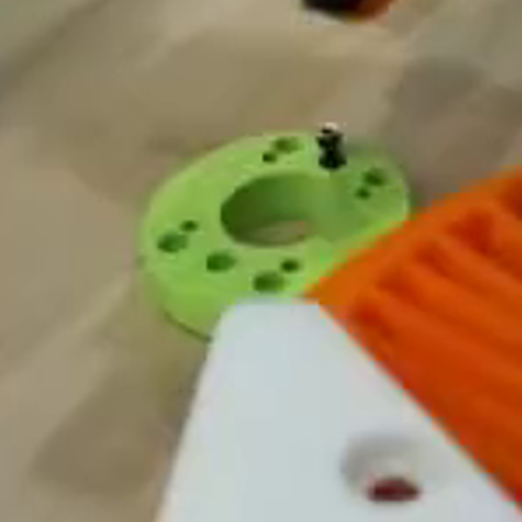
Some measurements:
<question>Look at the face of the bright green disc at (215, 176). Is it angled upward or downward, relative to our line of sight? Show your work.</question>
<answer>Normal (right, down, forward): x=-0.16, y=-0.74, z=-0.66
Result: Upward.</answer>
